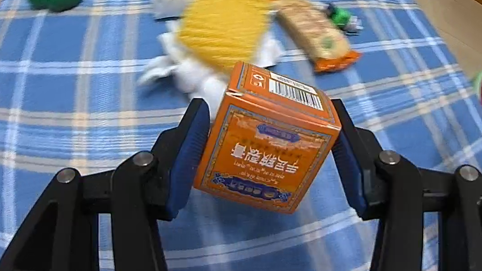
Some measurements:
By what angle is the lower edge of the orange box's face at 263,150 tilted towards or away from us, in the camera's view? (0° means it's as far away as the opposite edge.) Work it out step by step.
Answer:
Normal (right, down, forward): x=-0.06, y=0.50, z=-0.86
Result: away by 33°
